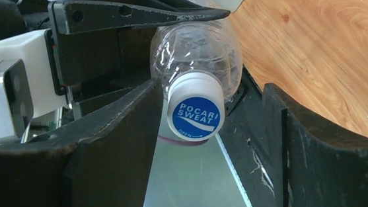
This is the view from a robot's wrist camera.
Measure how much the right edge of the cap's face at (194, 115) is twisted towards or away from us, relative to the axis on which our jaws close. Away from us by 4 deg.
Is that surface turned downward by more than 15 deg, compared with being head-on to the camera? Yes.
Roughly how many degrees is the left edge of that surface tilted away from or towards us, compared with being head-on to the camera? Away from us by 2 deg.
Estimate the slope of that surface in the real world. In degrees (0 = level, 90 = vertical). 64 deg.
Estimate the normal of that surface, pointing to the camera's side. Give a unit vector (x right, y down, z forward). [-0.06, 0.43, -0.90]
